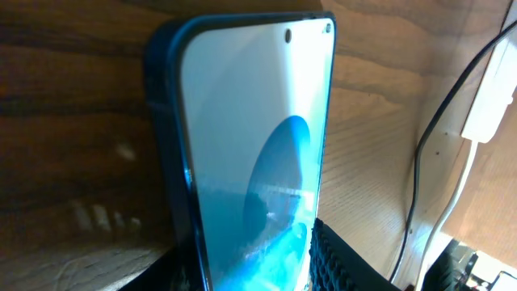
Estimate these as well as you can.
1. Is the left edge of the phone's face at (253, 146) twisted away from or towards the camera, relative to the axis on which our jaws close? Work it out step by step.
Normal (right, down, forward): [0.71, 0.26, -0.65]
Line between the fingertips: [1.00, 0.01, -0.01]
Result: towards
